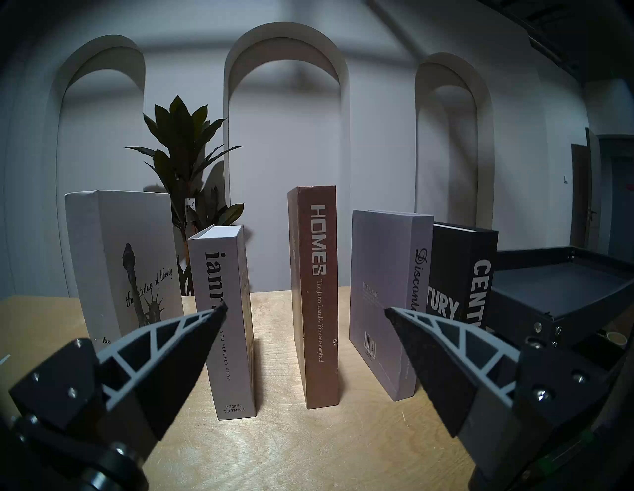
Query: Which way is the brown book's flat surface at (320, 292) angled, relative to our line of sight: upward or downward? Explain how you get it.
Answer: Normal (right, down, forward): x=0.18, y=0.18, z=-0.97
Result: downward
